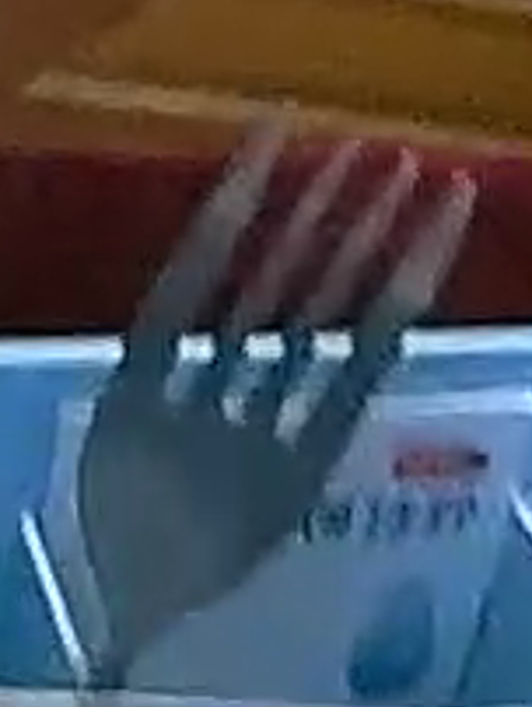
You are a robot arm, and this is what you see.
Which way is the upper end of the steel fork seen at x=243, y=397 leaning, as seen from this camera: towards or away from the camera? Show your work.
Ends: upper x=402, y=125; lower x=79, y=667
Axis, lower to upper (right, down, forward): (0.47, -0.80, -0.38)
Result: Towards.
